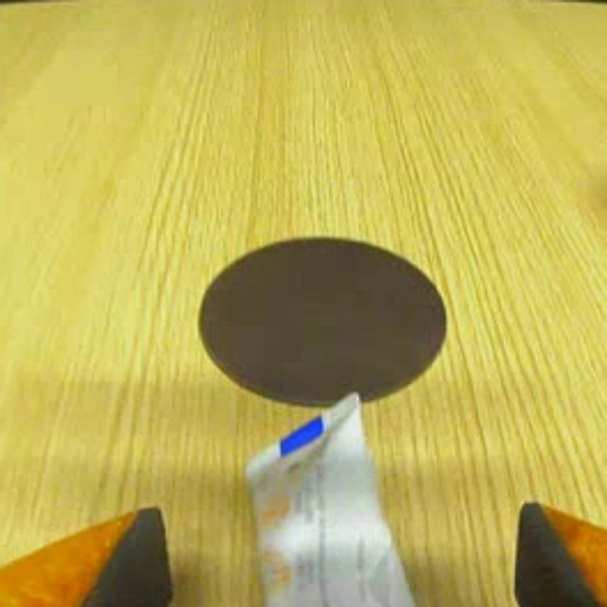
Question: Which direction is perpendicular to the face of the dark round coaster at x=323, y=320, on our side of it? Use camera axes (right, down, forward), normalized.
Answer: (0.01, -0.69, -0.72)

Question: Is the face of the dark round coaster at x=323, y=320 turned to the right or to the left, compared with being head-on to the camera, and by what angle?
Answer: 2 degrees to the right

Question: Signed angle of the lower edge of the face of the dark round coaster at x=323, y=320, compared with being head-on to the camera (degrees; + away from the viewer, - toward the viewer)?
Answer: -42

